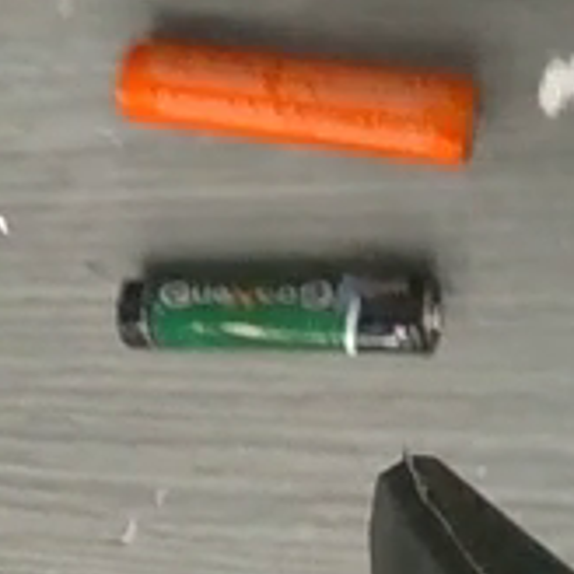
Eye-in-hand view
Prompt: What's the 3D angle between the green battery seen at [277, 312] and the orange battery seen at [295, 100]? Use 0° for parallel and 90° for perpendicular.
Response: 10 deg

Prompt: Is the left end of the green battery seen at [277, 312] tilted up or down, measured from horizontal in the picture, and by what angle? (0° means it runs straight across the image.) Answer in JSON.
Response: {"direction": "up", "degrees": 1}

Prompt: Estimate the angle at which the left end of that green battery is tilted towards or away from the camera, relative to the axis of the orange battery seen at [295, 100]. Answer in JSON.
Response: {"direction": "away", "degrees": 6}

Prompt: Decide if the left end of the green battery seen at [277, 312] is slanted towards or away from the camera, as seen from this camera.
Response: Away

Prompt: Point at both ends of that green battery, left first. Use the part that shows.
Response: [117, 310] and [439, 313]

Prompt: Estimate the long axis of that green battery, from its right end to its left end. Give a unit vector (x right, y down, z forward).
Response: x=-0.94, y=0.00, z=0.35

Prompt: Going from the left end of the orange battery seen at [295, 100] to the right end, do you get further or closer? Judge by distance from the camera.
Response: Closer

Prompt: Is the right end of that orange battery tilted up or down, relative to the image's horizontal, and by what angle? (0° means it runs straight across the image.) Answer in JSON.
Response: {"direction": "down", "degrees": 7}

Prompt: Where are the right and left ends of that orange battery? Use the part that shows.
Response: [475, 121] and [116, 80]

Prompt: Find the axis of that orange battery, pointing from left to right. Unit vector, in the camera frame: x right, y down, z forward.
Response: x=0.96, y=0.15, z=-0.25

